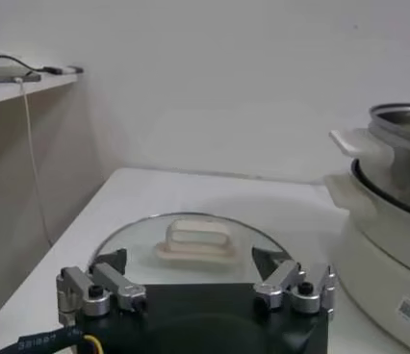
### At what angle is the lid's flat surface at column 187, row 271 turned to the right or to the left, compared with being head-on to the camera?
Right by 5°

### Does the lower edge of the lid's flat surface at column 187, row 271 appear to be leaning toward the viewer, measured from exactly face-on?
Yes

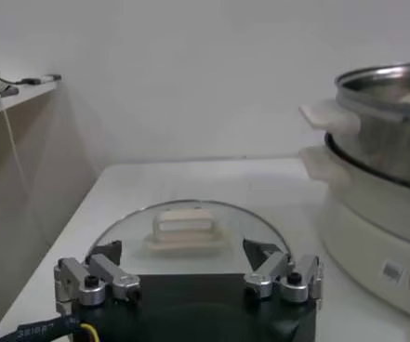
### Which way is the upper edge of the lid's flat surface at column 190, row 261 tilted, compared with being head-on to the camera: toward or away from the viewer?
Away

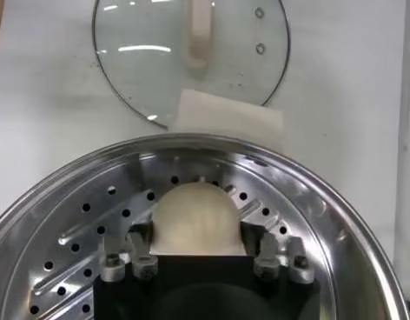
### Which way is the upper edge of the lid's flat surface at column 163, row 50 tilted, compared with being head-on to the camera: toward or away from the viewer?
Away

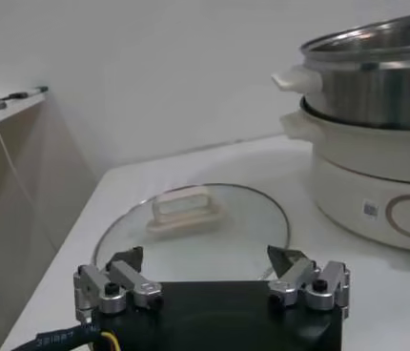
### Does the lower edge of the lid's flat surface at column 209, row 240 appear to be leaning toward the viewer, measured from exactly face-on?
Yes

